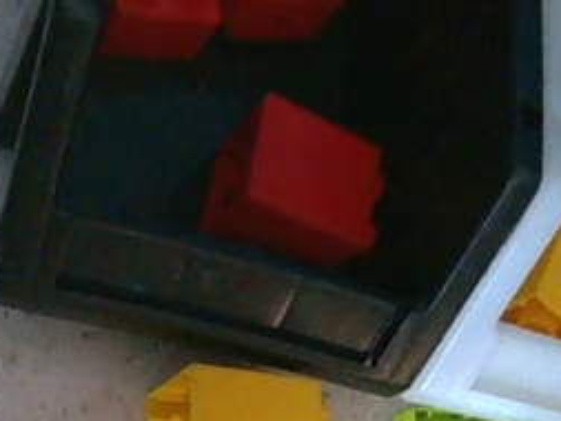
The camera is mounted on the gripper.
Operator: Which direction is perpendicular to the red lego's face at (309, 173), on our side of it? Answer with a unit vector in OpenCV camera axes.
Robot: x=0.47, y=-0.41, z=-0.78
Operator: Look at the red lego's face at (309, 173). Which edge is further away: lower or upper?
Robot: upper
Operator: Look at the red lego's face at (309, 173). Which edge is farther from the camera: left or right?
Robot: right
